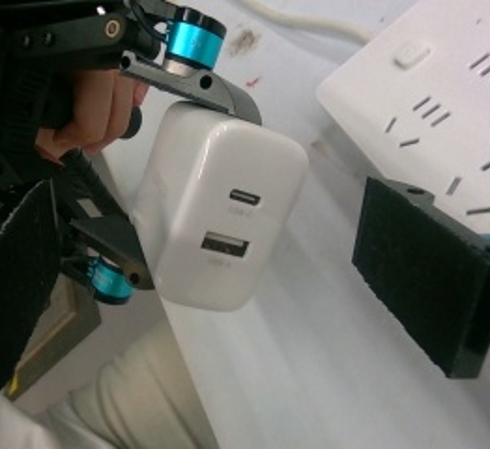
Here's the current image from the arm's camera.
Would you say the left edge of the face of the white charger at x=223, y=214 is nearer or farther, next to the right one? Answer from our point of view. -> nearer
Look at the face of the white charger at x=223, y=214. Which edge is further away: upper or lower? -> lower
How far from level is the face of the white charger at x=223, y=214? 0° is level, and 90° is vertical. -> 68°
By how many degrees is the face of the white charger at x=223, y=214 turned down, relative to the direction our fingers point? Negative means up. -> 3
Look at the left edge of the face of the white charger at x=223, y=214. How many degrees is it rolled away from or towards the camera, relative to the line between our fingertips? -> towards by 5°
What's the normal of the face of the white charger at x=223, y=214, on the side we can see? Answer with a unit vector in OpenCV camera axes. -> x=0.25, y=0.36, z=-0.90
